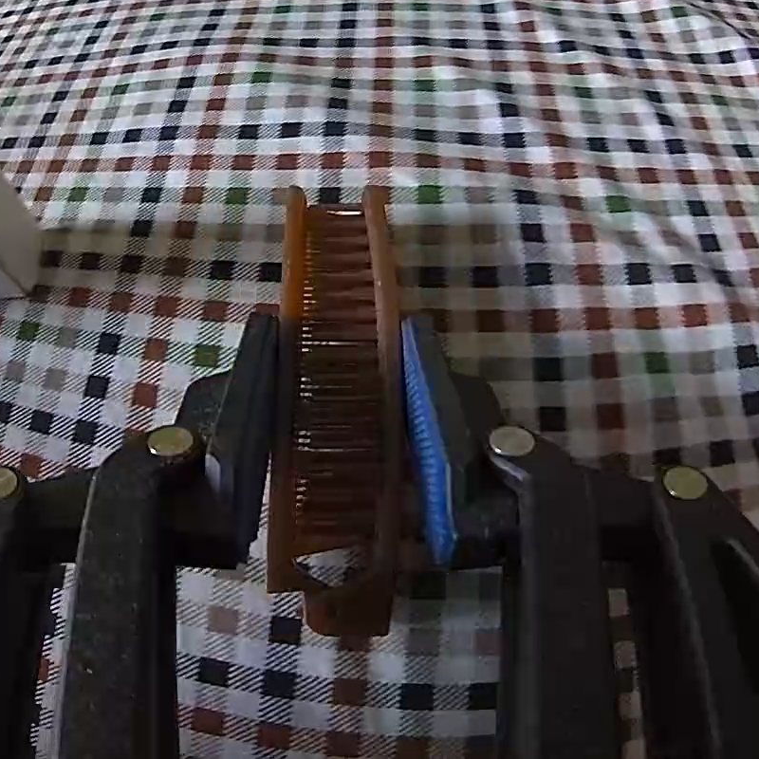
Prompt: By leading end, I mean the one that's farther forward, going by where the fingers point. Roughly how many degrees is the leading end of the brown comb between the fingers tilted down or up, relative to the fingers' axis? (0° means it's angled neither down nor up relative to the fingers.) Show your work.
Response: Ends: upper (345, 187); lower (334, 640)
Axis, lower to upper (right, down, forward): x=-0.01, y=-0.95, z=0.33
Fingers: x=-0.07, y=-0.57, z=0.82
Result: 36° up

